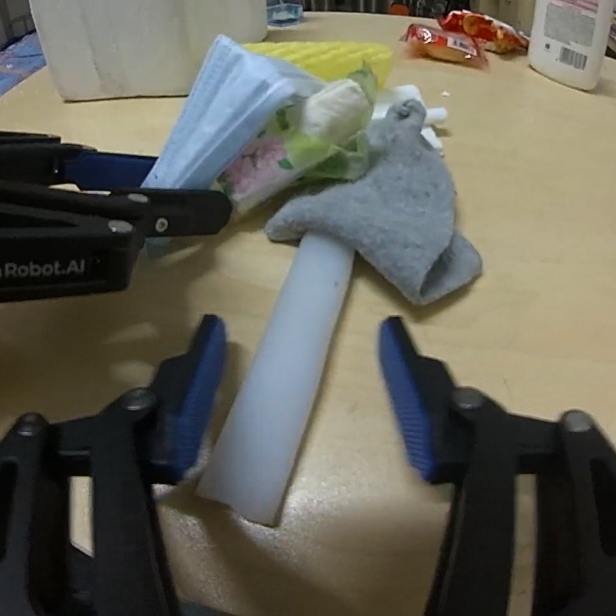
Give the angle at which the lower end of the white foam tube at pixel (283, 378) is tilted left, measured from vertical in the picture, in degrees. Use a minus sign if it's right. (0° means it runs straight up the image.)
20

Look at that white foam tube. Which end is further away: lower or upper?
Upper

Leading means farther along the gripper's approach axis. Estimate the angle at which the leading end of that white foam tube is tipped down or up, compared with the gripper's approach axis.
Up by 31 deg

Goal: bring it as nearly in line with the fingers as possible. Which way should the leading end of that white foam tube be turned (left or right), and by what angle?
Turn it left by 20 deg

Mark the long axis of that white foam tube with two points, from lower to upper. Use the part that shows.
(231, 513) and (333, 238)

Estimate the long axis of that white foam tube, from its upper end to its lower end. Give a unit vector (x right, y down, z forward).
[-0.28, 0.81, -0.51]

